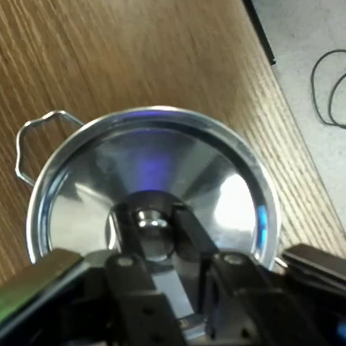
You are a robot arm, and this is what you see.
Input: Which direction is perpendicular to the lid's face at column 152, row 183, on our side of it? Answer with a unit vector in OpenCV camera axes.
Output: (0.15, 0.13, -0.98)
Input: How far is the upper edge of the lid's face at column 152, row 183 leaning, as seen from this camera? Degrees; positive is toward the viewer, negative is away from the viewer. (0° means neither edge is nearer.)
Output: 9
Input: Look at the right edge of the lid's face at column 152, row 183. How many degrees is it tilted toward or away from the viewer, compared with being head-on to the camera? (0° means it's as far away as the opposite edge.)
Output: 6 deg away from the viewer.
